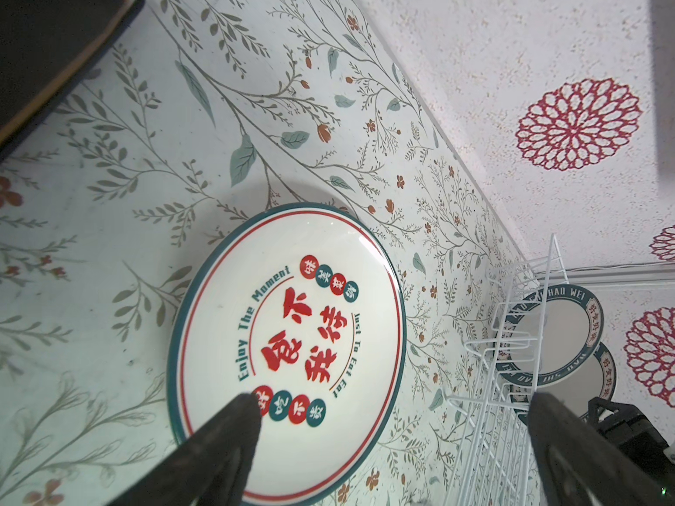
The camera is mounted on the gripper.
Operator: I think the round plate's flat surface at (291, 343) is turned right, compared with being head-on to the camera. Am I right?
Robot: Yes.
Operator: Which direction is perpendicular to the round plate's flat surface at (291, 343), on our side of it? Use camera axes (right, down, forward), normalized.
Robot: x=0.62, y=-0.12, z=-0.77
